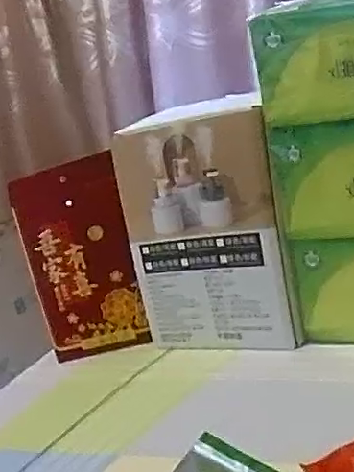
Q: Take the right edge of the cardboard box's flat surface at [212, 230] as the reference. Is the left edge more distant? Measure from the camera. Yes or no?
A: yes
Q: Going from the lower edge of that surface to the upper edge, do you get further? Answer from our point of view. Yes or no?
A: no
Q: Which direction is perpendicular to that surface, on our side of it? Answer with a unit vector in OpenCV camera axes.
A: (-0.58, 0.28, -0.76)
